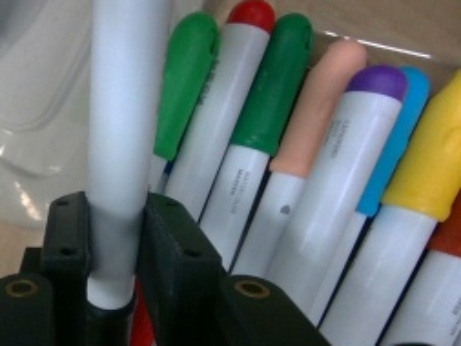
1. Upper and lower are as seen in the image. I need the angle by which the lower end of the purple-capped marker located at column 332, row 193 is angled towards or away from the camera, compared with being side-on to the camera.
Away by 3 degrees
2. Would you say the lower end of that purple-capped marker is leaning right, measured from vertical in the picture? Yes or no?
No
